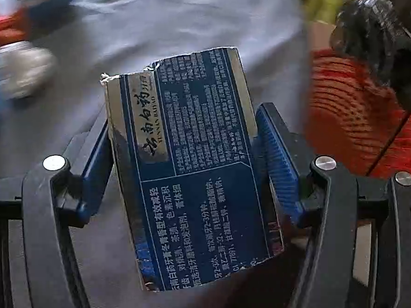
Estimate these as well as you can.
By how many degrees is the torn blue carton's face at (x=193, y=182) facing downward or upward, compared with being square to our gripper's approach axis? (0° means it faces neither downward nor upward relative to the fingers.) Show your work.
Normal (right, down, forward): x=0.13, y=-0.07, z=-0.99
Fingers: x=-0.07, y=-0.63, z=0.77
Result: Upward by 43°.
